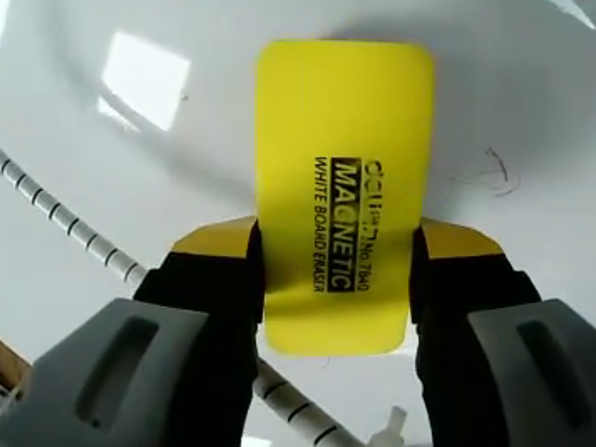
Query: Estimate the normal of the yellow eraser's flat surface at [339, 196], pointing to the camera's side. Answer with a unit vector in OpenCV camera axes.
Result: [-0.07, 0.40, -0.91]
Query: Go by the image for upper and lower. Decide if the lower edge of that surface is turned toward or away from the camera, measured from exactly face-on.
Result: away
